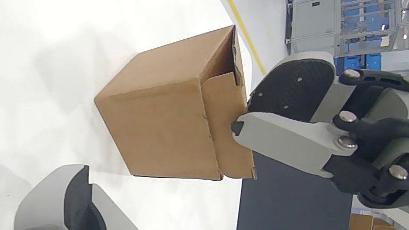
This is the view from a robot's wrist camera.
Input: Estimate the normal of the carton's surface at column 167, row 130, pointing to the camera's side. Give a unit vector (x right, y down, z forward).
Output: (-0.23, 0.53, -0.82)
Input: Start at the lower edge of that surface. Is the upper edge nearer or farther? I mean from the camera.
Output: nearer
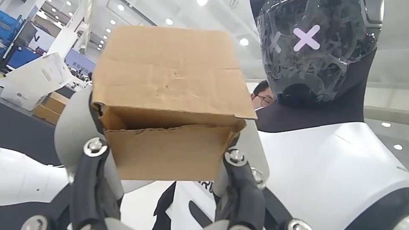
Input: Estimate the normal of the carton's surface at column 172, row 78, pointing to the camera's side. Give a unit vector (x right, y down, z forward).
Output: (0.19, -0.60, -0.78)
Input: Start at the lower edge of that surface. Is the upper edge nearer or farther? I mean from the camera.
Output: farther
